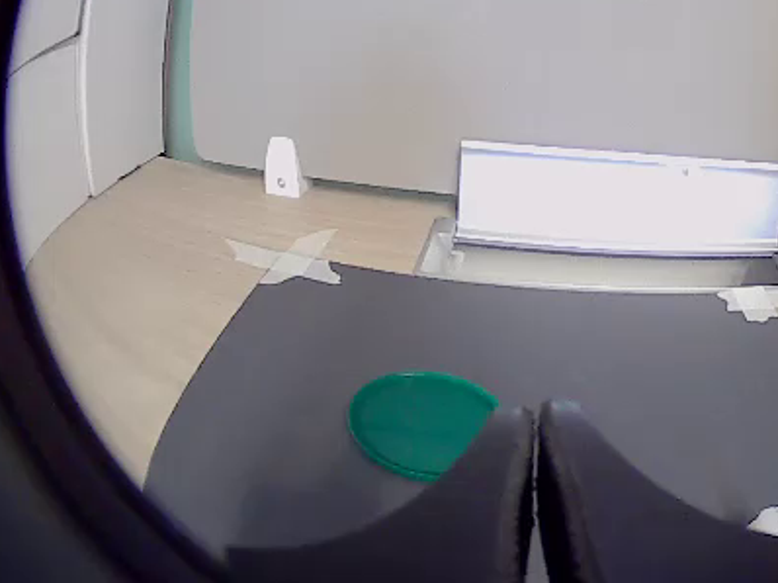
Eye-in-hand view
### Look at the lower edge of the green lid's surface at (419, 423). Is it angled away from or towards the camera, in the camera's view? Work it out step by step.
Normal (right, down, forward): x=-0.03, y=-0.82, z=-0.57
Result: Towards

